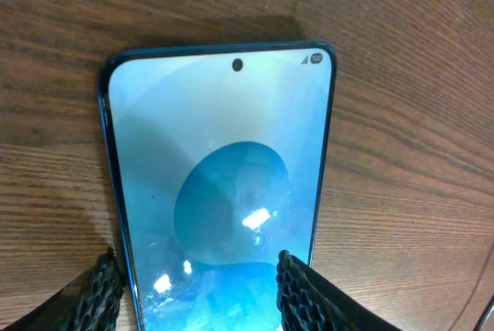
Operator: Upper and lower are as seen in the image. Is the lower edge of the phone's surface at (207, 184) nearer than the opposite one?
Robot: No
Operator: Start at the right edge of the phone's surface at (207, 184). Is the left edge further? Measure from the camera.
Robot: No
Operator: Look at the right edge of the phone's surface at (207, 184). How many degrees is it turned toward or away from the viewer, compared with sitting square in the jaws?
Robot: Away by 21 deg
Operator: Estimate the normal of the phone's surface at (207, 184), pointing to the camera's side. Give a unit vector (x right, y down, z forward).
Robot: (0.49, 0.34, -0.81)
